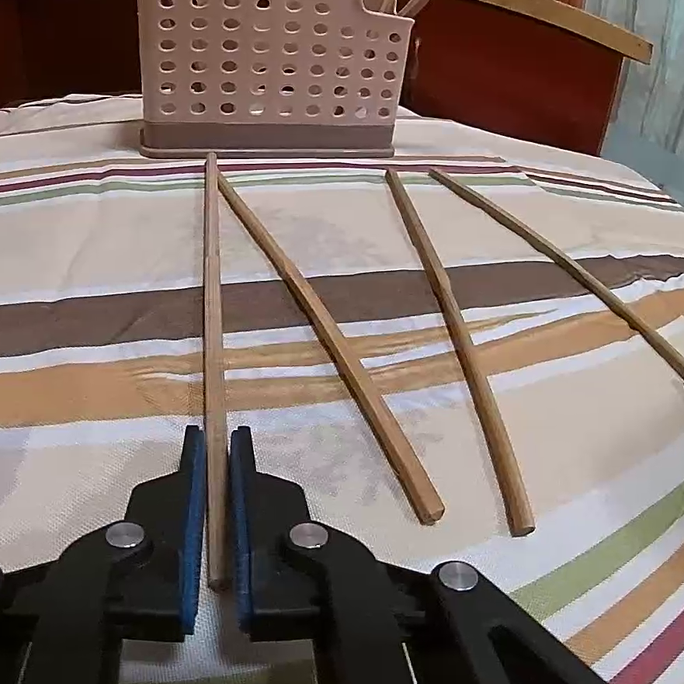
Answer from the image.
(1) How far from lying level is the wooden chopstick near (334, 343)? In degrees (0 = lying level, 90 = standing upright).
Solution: 0 deg
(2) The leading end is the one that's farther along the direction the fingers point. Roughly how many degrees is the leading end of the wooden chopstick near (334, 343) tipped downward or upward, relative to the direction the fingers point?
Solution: up by 26 deg
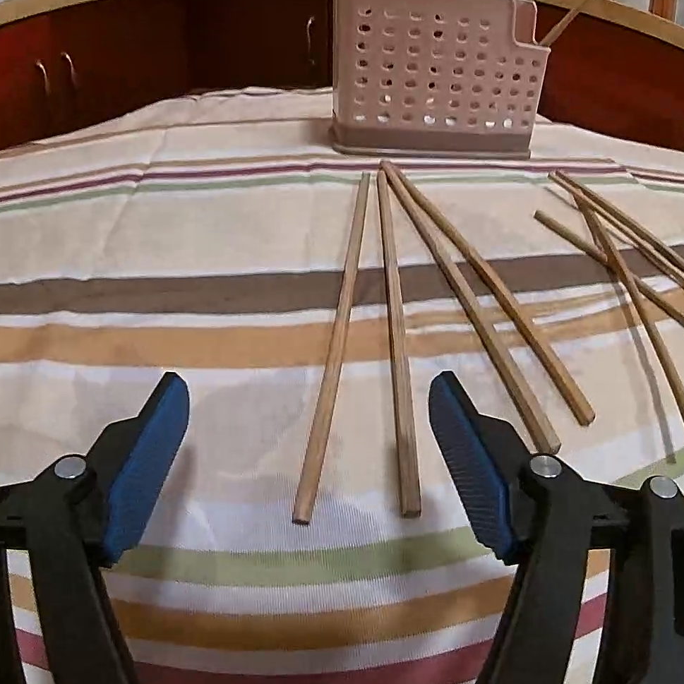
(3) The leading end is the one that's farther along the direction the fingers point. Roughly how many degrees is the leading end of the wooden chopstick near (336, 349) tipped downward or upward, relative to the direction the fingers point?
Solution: up by 24 deg
